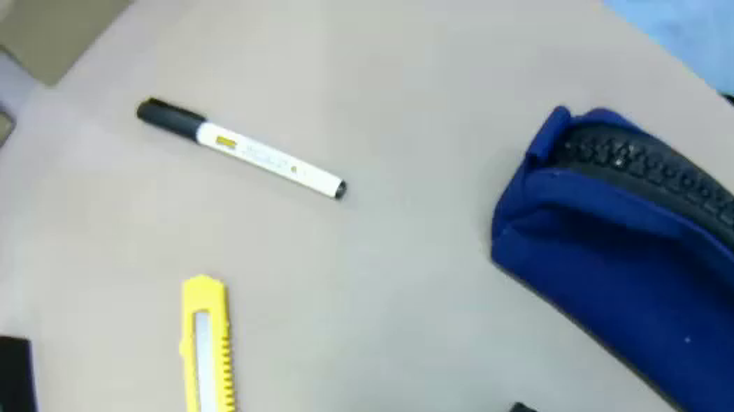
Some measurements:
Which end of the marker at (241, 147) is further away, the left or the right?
Left.
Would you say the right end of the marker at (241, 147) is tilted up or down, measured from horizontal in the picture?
Down.
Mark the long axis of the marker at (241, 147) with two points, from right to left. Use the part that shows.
(344, 193) and (138, 105)
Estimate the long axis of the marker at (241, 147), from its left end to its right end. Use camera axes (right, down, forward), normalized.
(0.89, 0.43, -0.13)
